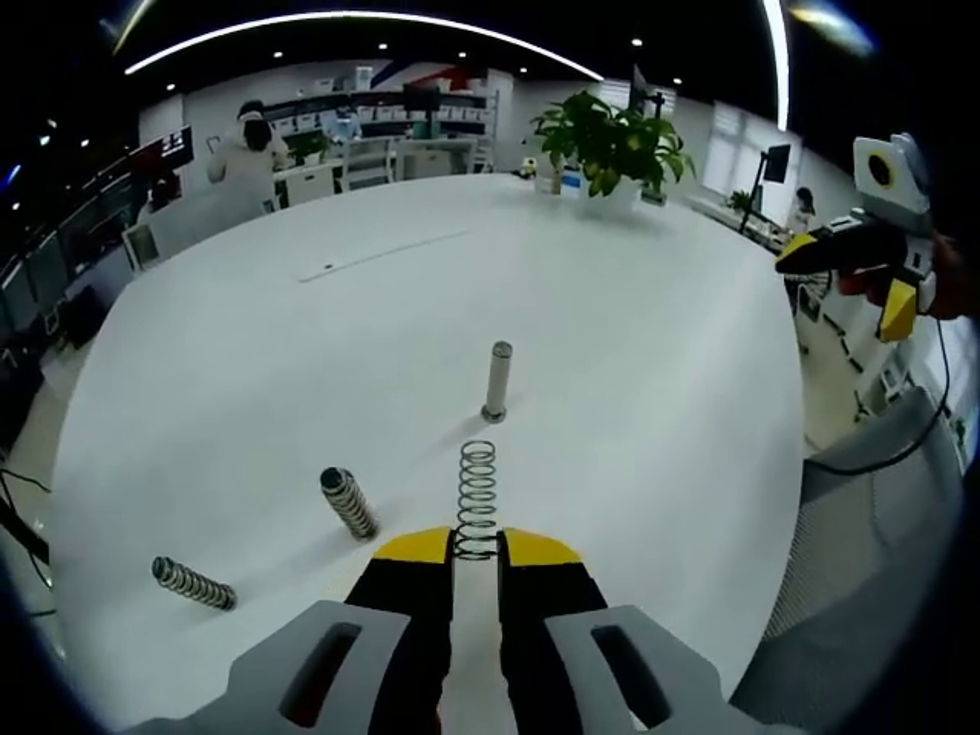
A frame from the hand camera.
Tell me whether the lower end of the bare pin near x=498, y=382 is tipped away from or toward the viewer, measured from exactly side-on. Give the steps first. Ends: lower x=492, y=423; upper x=503, y=340
Axis, upper to lower (right, down, forward): [-0.08, 0.75, 0.66]
Result: away
